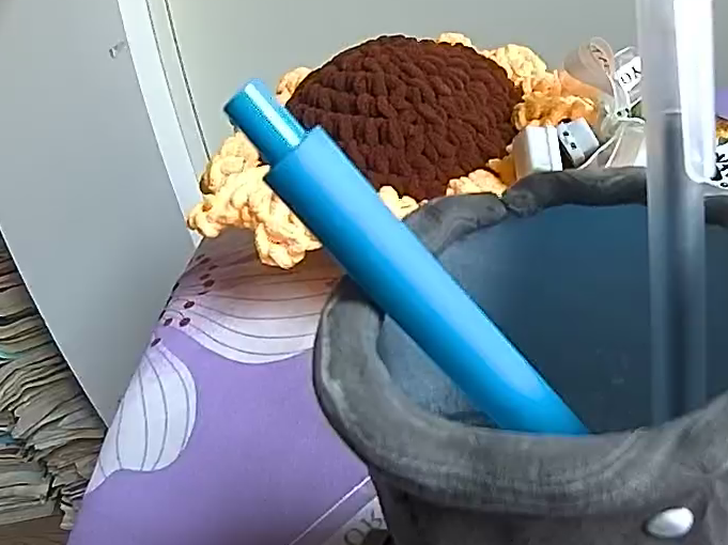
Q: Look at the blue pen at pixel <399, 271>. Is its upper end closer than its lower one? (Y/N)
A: Y
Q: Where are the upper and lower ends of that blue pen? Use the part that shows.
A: <240, 90> and <567, 449>
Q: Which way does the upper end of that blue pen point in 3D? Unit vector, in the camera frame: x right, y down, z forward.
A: (-0.67, -0.70, -0.23)
